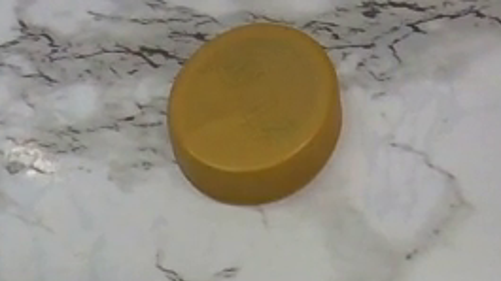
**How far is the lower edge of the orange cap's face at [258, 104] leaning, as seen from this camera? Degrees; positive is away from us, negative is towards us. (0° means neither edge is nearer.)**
-33

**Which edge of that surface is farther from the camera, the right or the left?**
left

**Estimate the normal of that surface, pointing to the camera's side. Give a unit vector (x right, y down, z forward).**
(-0.15, -0.51, -0.85)

